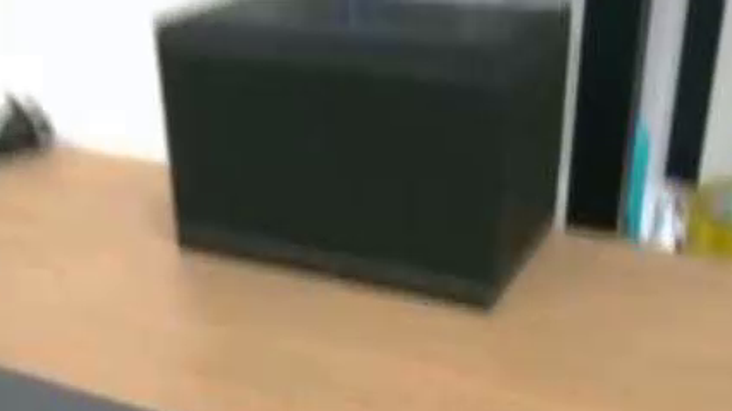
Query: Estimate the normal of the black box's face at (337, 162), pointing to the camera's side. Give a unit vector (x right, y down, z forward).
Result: (-0.44, 0.27, -0.86)
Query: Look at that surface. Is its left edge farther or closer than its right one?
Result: Farther.
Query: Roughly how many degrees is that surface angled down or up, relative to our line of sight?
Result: 16° down.
